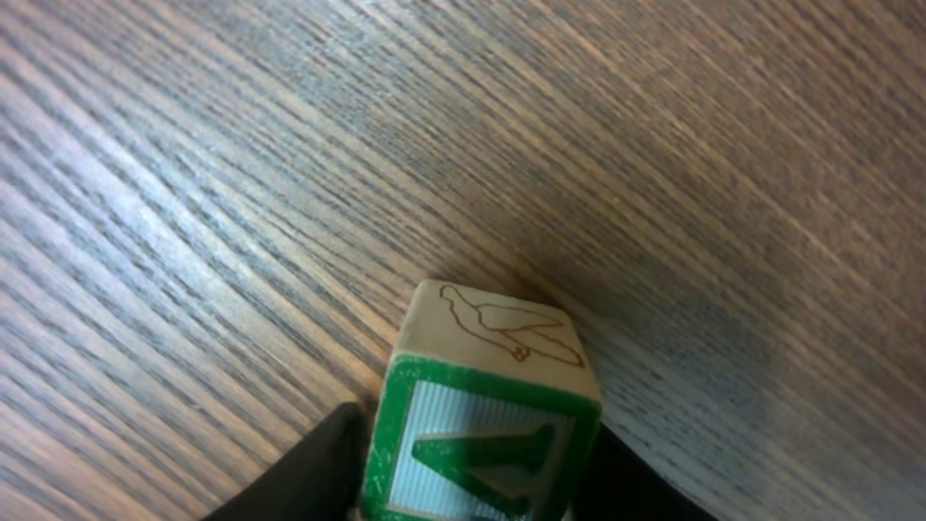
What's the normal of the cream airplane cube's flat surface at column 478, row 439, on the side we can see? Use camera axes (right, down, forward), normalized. (-0.05, 0.18, -0.98)
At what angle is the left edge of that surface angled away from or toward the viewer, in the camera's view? away from the viewer by 1°
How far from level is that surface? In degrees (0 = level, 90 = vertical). 6°
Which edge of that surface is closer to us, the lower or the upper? the upper edge
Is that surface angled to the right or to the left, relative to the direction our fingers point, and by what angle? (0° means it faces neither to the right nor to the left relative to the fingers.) to the left by 3°
